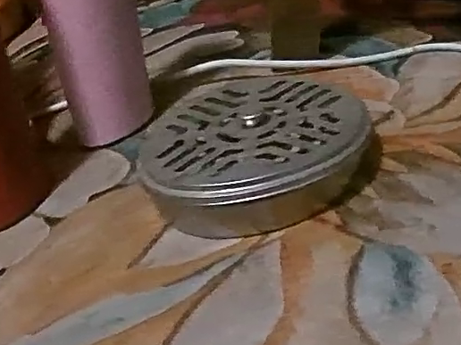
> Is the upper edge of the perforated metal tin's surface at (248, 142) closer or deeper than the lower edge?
Deeper
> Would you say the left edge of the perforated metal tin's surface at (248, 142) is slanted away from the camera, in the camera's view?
Yes
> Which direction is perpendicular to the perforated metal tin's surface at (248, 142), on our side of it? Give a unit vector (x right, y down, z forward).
[-0.16, -0.81, -0.56]
